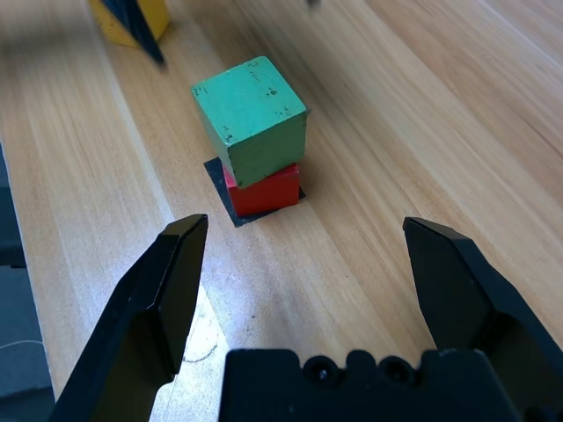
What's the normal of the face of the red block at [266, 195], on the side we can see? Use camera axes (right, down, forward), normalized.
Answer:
(0.28, 0.86, -0.43)
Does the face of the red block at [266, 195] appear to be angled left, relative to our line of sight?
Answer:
no
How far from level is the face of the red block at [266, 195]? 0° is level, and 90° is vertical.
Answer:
89 deg
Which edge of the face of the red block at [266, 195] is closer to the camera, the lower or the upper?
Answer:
upper
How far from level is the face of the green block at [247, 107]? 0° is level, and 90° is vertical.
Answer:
4 deg
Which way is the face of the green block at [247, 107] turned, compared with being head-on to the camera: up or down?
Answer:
up
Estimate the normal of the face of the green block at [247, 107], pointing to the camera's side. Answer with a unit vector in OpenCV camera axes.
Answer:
(0.01, -0.48, -0.88)
